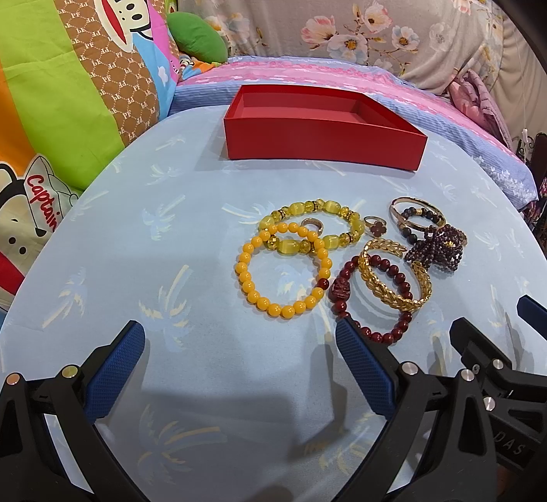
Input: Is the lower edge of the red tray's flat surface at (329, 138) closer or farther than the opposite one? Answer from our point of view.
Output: farther
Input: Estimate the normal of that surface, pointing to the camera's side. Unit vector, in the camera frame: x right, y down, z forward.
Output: [0.02, 0.78, -0.63]
